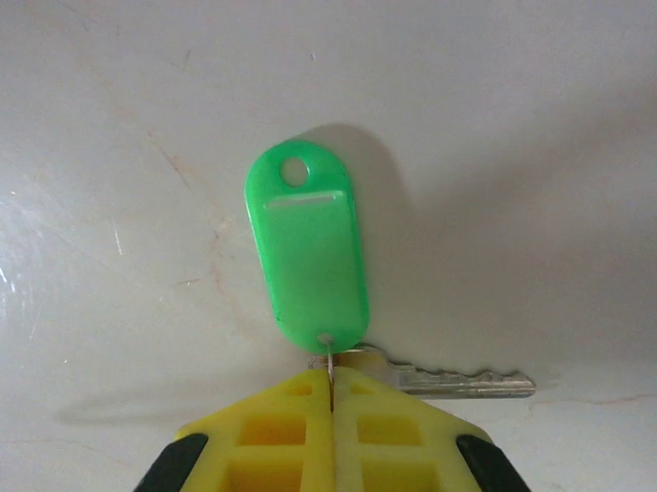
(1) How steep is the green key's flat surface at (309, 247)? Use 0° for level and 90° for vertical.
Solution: 4°
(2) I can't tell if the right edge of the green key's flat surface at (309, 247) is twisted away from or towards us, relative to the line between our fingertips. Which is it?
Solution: Towards us
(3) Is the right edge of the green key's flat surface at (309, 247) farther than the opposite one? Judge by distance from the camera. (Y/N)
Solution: N
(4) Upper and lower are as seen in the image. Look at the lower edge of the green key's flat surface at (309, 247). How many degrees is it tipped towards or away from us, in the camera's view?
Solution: 21° away from us
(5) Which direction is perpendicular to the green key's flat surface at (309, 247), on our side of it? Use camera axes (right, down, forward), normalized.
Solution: x=-0.15, y=0.35, z=-0.93
